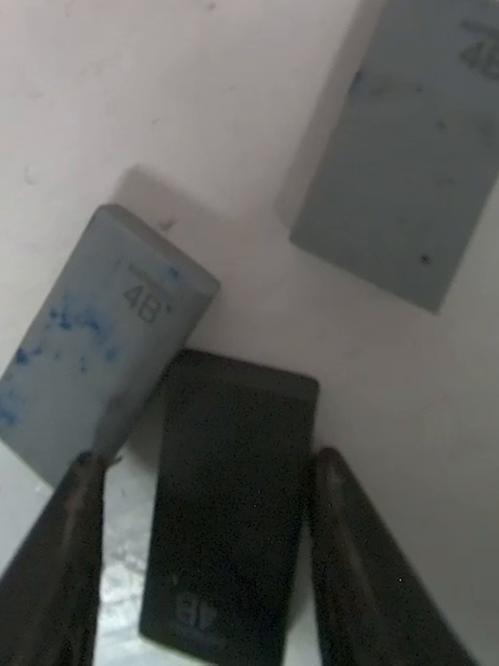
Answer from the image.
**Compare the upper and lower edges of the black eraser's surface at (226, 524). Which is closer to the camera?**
Upper.

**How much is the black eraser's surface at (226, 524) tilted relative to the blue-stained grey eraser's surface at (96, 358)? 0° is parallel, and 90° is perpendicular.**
0°.

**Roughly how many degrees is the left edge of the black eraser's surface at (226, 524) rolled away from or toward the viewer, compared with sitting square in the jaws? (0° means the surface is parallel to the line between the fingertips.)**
Away by 12°.

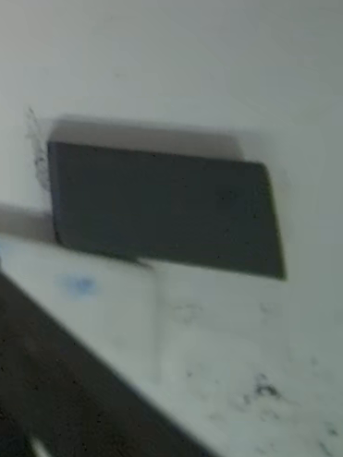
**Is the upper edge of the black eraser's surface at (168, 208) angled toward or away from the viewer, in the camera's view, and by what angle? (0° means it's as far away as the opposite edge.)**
Toward by 3°.

